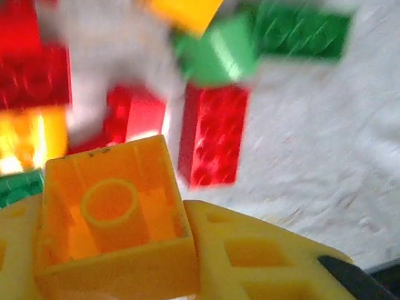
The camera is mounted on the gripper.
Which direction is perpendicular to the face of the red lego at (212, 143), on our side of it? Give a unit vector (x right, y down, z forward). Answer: x=0.37, y=0.43, z=-0.82
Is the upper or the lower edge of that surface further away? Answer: The lower edge.
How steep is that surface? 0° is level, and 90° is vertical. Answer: 4 degrees.
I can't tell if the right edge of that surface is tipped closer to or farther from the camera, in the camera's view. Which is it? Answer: Farther from the camera.
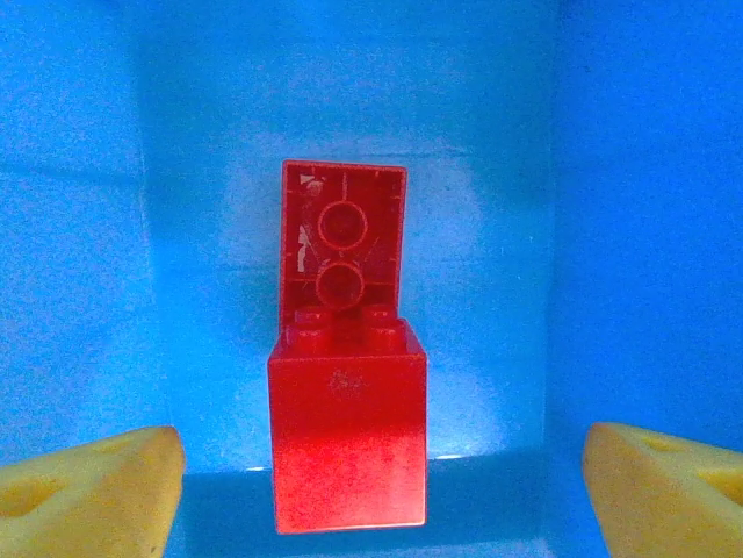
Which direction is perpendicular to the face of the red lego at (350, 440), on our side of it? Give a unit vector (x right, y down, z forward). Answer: x=0.07, y=0.14, z=-0.99
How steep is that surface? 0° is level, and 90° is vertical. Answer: 2 degrees.
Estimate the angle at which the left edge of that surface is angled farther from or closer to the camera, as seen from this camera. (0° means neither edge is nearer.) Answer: Closer to the camera by 2 degrees.
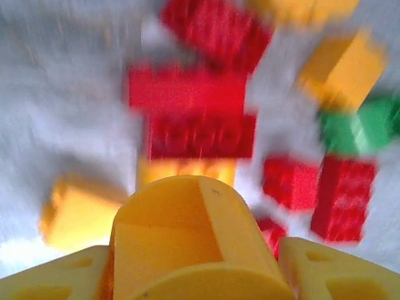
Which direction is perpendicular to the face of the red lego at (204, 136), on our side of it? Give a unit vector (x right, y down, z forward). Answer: x=0.33, y=0.26, z=-0.91
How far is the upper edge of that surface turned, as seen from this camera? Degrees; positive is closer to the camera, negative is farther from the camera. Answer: 14
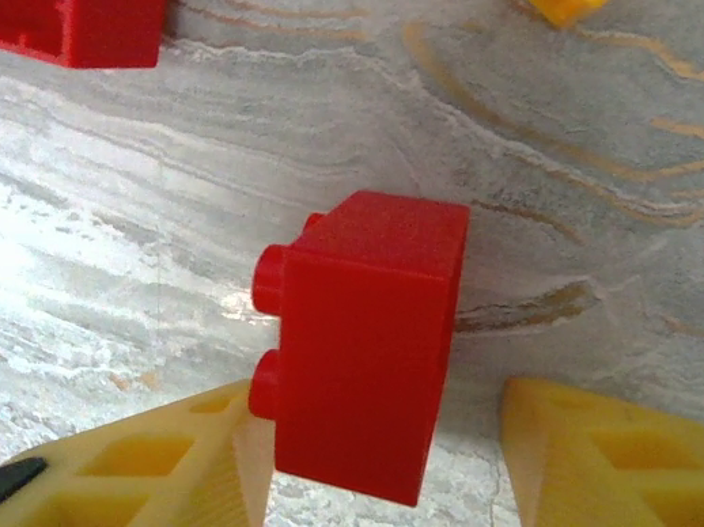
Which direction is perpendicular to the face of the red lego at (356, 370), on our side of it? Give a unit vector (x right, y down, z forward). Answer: x=-0.22, y=0.34, z=-0.92
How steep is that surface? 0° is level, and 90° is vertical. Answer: 4 degrees.
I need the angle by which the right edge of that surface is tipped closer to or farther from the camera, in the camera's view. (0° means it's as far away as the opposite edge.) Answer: Closer to the camera by 14 degrees.
